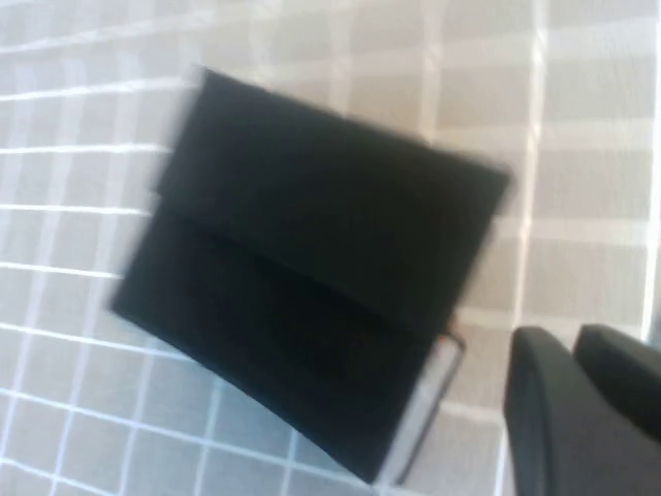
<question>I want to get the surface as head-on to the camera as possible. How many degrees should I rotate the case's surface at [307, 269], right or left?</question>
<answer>Turn it right by 29 degrees</answer>
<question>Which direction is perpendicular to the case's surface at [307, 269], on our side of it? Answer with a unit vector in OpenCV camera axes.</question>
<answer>[-0.45, -0.15, -0.88]</answer>
